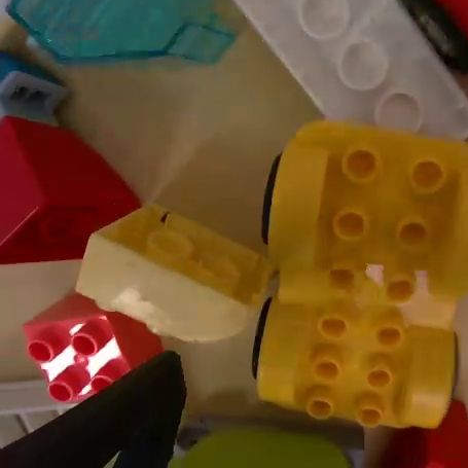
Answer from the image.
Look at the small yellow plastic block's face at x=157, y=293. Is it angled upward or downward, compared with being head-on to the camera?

downward

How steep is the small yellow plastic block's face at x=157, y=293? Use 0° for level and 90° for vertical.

3 degrees

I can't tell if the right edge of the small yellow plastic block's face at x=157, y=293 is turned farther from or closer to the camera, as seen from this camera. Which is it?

closer to the camera

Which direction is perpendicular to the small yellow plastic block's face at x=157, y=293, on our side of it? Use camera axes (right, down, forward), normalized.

x=-0.30, y=0.27, z=-0.91

